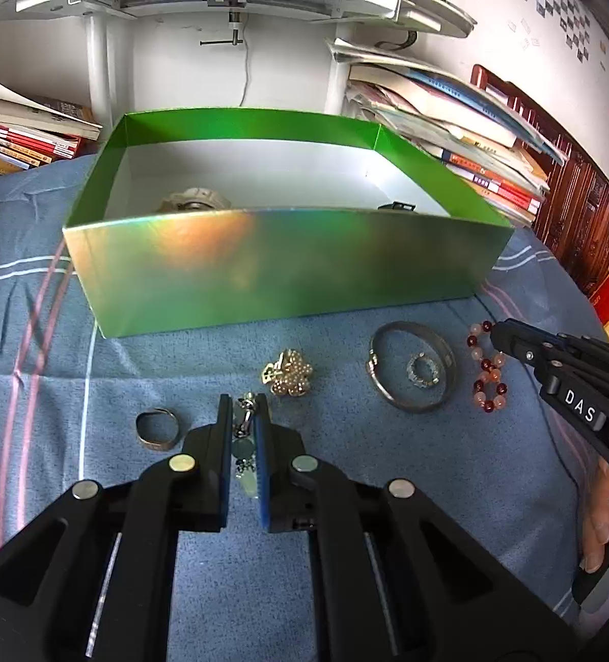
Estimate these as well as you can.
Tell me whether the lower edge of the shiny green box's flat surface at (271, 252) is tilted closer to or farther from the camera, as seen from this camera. Farther from the camera.
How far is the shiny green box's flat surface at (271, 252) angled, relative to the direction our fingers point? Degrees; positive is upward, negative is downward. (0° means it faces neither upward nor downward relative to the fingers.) -37
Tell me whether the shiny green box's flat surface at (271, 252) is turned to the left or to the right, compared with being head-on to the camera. To the right.
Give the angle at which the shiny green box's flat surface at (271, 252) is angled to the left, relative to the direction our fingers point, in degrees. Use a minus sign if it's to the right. -14
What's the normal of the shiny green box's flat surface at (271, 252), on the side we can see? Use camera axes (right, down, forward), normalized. x=0.31, y=0.79, z=-0.53
